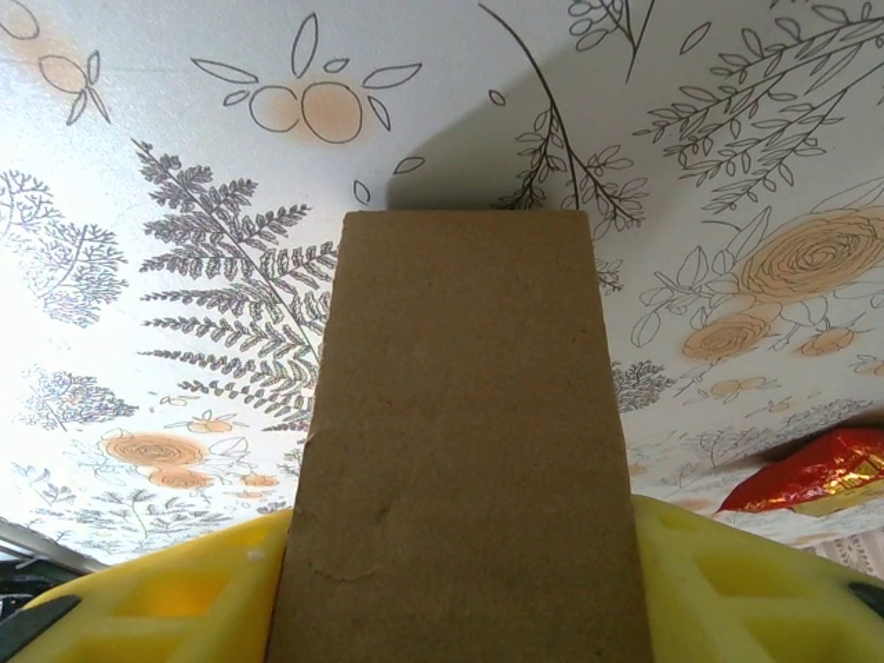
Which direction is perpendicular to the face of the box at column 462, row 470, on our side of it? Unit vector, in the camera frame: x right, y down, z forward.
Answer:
[-0.02, -0.48, -0.88]
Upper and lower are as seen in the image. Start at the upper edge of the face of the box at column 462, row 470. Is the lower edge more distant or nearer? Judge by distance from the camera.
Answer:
nearer
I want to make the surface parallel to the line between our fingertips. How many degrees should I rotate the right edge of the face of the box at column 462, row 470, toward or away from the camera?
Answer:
0 deg
